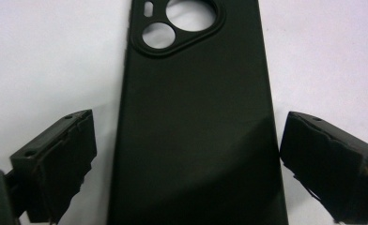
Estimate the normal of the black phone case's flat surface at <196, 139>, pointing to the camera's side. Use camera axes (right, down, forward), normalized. [0.09, -0.28, -0.96]
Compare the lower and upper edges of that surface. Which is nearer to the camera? Lower.
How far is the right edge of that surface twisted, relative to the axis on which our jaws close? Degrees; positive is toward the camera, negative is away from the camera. -1
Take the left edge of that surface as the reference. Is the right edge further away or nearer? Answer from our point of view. Further away.
